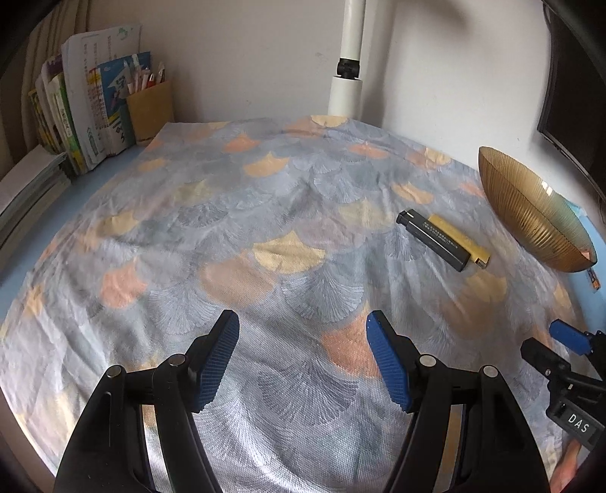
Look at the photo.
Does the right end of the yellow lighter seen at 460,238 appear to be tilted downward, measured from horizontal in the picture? yep
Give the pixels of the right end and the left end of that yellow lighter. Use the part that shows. 488,263 and 430,215
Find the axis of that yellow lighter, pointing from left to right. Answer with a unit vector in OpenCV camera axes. x=0.61, y=0.60, z=-0.51
